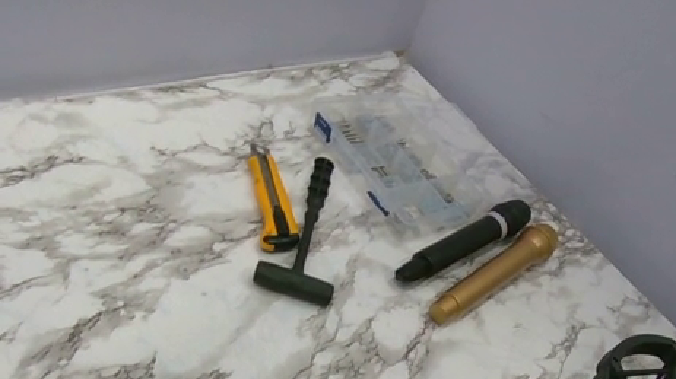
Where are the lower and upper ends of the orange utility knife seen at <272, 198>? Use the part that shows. <285, 250> and <258, 144>
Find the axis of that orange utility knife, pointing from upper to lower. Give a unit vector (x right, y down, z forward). (0.21, 0.69, -0.70)
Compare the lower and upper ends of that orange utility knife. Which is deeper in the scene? upper
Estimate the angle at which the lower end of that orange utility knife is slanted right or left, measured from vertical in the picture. right by 14 degrees
